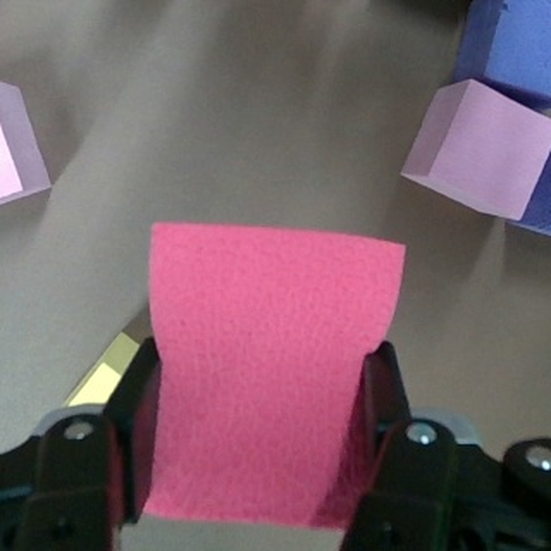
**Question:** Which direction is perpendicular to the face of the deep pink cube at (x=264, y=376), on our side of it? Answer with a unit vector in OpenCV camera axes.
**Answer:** x=-0.01, y=-0.13, z=-0.99

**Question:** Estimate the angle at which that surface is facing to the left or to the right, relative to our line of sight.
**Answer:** To the left by 2°

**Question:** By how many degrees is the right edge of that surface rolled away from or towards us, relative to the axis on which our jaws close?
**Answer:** Away from us by 2°

